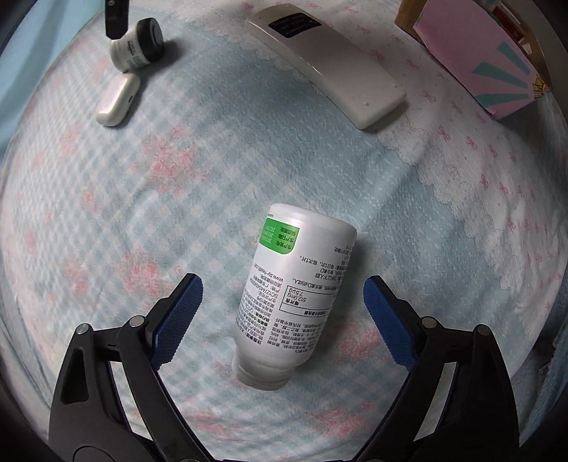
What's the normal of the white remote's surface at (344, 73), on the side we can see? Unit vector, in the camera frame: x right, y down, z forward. [-0.03, 0.02, -1.00]
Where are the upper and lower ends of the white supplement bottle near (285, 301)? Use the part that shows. (314, 212) and (254, 387)
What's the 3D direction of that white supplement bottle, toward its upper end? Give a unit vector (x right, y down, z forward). [0.29, -0.96, -0.05]
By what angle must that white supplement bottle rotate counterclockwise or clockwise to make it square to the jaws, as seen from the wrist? turn it counterclockwise by 17°
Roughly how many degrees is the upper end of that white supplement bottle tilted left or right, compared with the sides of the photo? right by 19°
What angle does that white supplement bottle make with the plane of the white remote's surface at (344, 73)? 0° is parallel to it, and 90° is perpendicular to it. 1°
